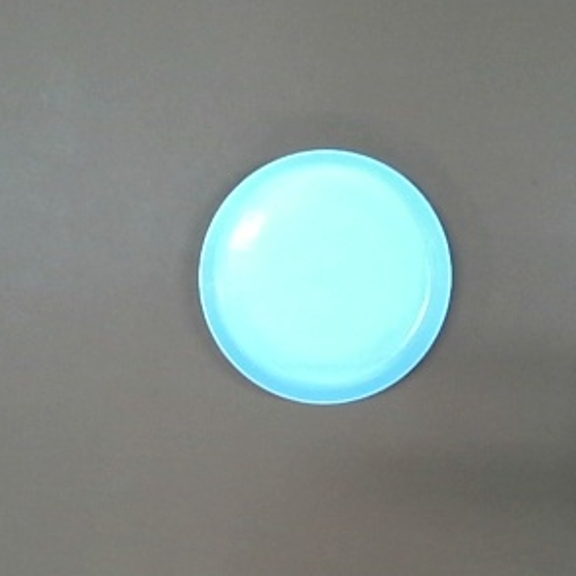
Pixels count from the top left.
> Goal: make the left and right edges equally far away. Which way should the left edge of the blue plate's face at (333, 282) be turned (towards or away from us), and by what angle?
0 deg
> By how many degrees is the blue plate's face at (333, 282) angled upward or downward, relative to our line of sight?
downward by 2 deg
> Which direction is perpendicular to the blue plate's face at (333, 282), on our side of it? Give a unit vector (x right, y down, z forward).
[-0.06, 0.04, -1.00]
